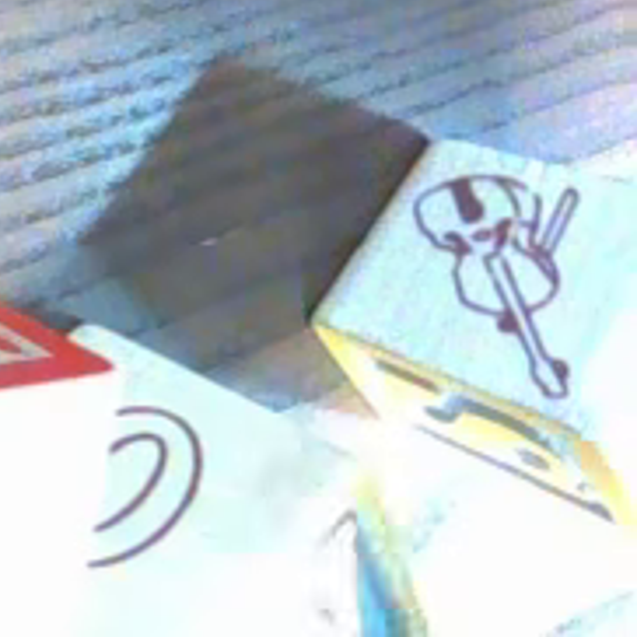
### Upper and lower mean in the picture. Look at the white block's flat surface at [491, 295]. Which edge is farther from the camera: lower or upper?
the upper edge

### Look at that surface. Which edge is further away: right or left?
the left edge

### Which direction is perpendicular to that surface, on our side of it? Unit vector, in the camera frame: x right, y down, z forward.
(-0.29, -0.45, -0.85)

